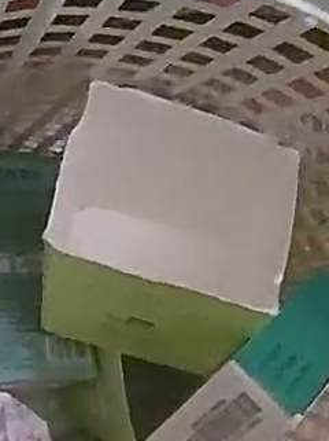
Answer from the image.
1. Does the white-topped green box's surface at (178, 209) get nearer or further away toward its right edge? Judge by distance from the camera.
further away
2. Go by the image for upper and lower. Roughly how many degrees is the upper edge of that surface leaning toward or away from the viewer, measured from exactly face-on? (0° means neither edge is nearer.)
23° away
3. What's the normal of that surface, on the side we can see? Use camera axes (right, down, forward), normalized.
[0.21, -0.36, -0.91]
